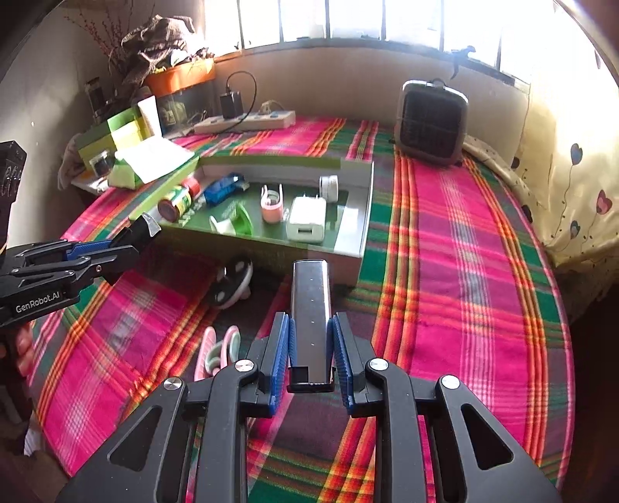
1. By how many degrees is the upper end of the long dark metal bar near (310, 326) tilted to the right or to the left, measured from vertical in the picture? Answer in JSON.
{"direction": "left", "degrees": 2}
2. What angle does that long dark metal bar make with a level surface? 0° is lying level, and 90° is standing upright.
1°
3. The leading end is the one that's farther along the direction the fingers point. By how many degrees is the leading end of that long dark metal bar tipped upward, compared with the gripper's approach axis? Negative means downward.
34
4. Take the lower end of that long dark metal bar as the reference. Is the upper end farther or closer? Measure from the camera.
farther
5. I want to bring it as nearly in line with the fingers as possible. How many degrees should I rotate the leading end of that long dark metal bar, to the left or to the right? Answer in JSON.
{"turn": "right", "degrees": 2}
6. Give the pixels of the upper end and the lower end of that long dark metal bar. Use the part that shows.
(308, 259) and (313, 392)
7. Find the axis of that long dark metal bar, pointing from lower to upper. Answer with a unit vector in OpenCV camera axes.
[-0.03, -0.73, 0.68]
